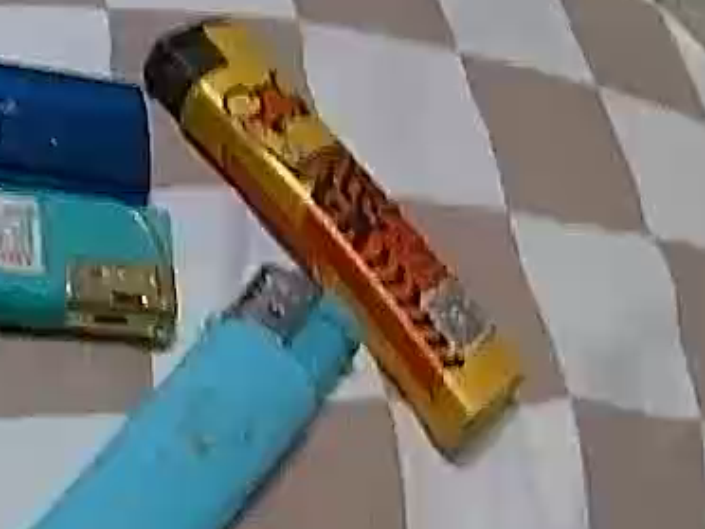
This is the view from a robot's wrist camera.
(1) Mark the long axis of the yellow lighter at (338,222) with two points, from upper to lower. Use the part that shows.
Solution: (169,32) and (488,428)
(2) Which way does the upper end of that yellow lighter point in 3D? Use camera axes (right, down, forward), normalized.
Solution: [-0.64, -0.75, 0.16]
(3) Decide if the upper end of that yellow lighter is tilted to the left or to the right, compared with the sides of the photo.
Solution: left
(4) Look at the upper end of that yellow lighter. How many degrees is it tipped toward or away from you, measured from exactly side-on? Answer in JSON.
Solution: {"direction": "away", "degrees": 11}
